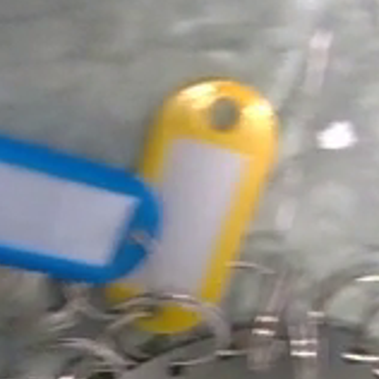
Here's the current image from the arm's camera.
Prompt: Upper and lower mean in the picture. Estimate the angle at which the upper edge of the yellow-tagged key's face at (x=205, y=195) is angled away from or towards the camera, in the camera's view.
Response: 24° towards

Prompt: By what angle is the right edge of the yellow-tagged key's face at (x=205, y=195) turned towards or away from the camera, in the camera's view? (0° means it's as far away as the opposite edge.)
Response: 24° away

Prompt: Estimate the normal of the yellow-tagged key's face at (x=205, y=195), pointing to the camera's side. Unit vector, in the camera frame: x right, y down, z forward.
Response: (0.37, 0.37, -0.85)

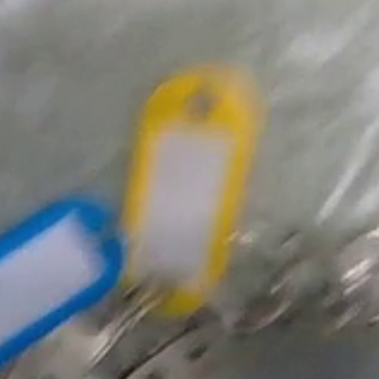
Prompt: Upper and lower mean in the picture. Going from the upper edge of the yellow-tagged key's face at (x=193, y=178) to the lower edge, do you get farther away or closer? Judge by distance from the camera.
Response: farther away

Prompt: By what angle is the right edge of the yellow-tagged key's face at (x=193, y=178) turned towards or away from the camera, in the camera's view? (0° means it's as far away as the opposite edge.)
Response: 24° away

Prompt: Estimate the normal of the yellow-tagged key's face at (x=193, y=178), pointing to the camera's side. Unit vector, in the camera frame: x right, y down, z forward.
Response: (0.39, 0.16, -0.91)

